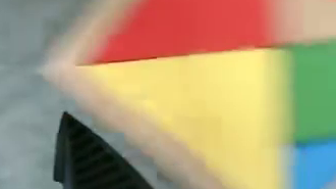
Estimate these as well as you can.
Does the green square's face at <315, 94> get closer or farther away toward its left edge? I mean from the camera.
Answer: Closer.
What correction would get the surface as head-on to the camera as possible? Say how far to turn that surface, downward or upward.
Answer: Turn it 14 degrees up.
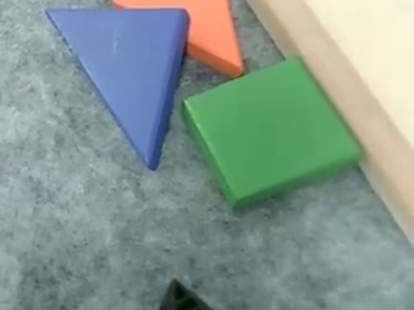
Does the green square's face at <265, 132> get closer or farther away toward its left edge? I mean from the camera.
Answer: Closer.
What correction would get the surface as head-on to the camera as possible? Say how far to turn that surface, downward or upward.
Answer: Turn it 28 degrees down.
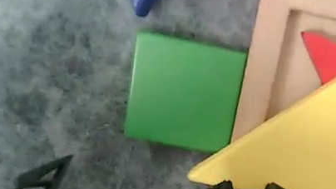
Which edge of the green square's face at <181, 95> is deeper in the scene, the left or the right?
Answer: Left.
